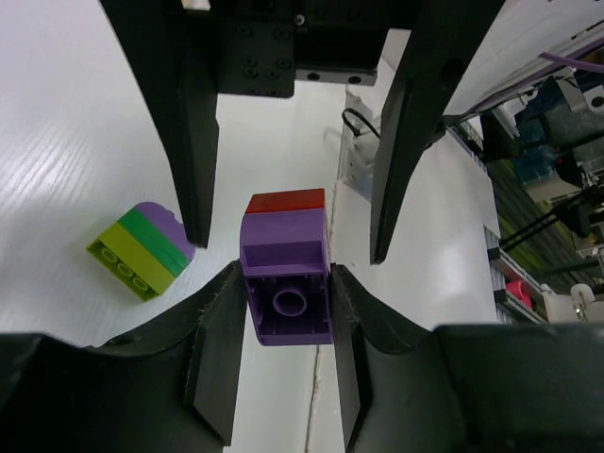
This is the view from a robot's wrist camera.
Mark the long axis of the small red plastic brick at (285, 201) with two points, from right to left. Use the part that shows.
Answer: (324, 198) and (244, 205)
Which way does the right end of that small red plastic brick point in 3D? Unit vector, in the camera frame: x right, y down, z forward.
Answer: [1.00, -0.08, -0.05]
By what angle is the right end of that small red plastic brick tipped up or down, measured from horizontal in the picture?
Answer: up by 5°
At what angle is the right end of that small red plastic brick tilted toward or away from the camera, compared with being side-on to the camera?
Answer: toward by 5°
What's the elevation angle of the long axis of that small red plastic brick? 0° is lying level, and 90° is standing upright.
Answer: 47°
